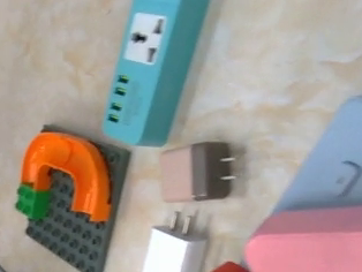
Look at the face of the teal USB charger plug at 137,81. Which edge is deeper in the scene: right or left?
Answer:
The left edge
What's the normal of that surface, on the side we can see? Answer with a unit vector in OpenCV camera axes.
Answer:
x=-0.65, y=-0.07, z=-0.76
